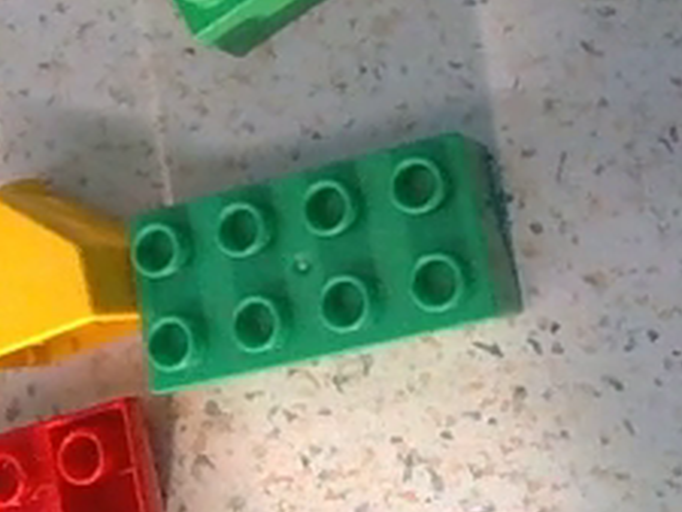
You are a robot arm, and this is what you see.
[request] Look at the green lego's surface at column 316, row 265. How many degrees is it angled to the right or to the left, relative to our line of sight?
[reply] 21° to the left
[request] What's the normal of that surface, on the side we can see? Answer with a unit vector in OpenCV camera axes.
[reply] [-0.34, -0.03, -0.94]
